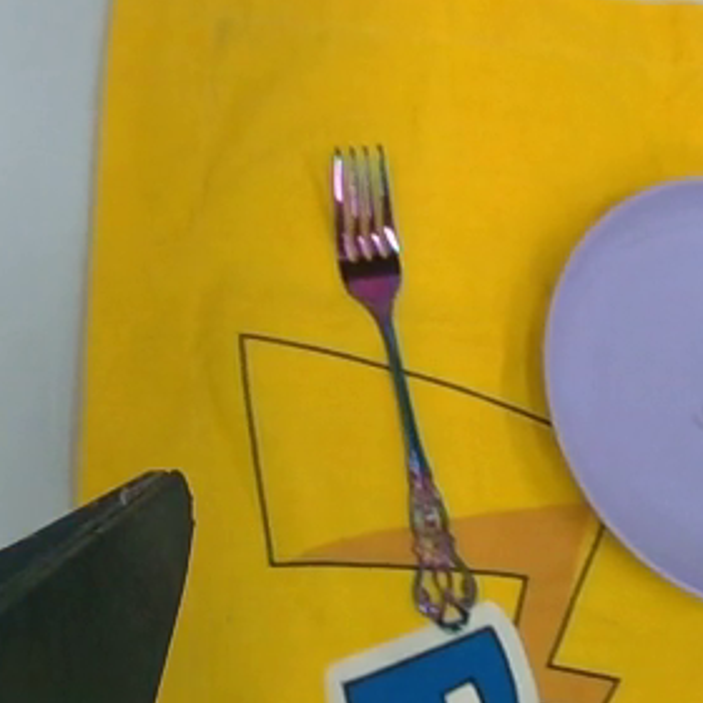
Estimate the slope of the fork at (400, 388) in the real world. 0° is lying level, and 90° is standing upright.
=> 1°
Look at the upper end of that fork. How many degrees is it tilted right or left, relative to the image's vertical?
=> 13° left
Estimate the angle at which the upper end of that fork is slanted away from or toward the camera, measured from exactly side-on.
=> 13° away from the camera
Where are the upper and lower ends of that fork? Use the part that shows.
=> (347, 147) and (454, 630)
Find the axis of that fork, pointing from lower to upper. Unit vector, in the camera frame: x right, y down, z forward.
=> (-0.20, -0.94, 0.26)
